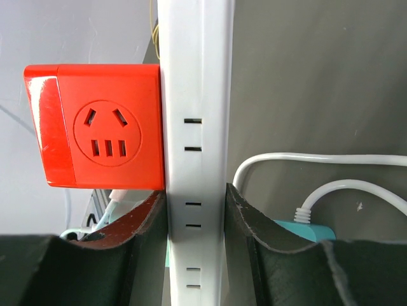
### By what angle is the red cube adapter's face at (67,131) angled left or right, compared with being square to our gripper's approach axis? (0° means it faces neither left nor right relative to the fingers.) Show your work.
Normal (right, down, forward): [0.01, 0.34, -0.94]
Fingers: [0.00, -0.76, 0.65]
Result: 0°.

